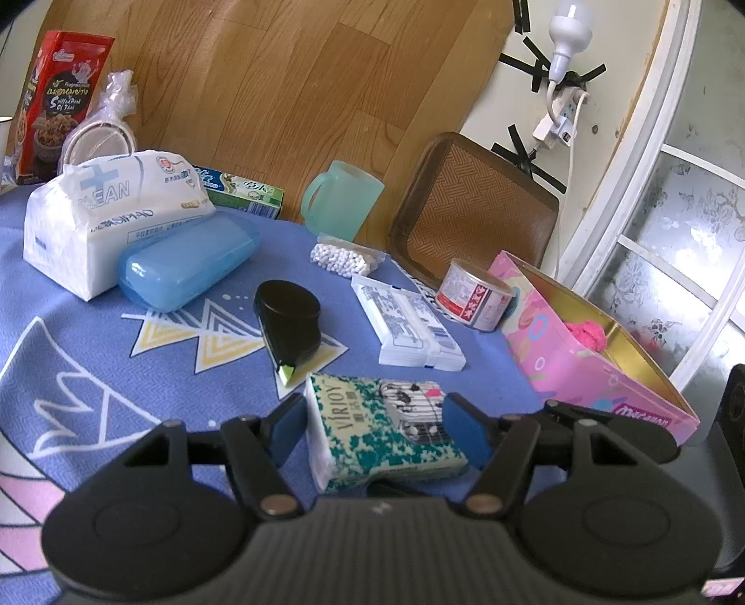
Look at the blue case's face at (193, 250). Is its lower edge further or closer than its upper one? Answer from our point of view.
Closer.

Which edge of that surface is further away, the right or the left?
The right edge.

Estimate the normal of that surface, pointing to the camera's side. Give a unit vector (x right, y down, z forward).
x=0.61, y=-0.70, z=-0.36

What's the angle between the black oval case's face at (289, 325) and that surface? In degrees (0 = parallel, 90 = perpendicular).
12 deg.

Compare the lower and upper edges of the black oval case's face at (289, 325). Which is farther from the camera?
The upper edge.

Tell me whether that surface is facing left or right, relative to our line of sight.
Right.

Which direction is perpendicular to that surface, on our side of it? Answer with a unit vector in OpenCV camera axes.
x=0.43, y=-0.78, z=-0.45

